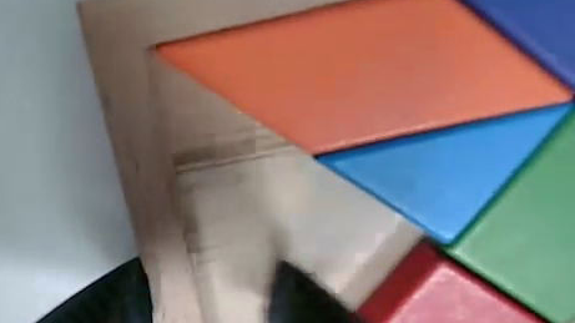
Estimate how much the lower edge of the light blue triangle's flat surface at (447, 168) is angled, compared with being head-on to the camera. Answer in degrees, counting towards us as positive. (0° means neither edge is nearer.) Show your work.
Normal (right, down, forward): (0.17, 0.30, -0.94)
Result: -20
